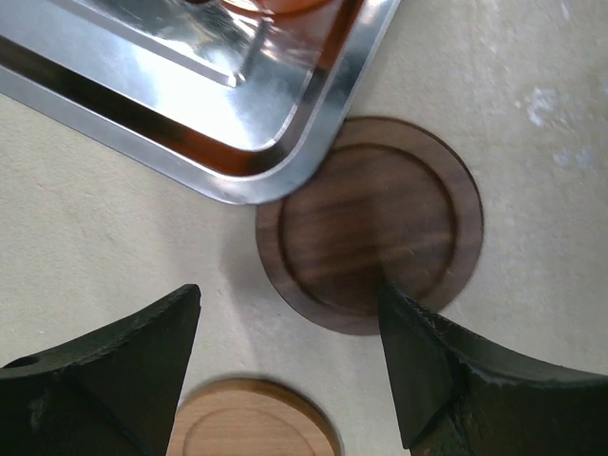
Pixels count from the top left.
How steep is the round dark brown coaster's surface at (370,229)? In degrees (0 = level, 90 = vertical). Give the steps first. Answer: Normal (right, down, forward): [-0.13, 0.22, -0.97]
Up: [-0.15, 0.23, -0.96]
Result: 1 degree
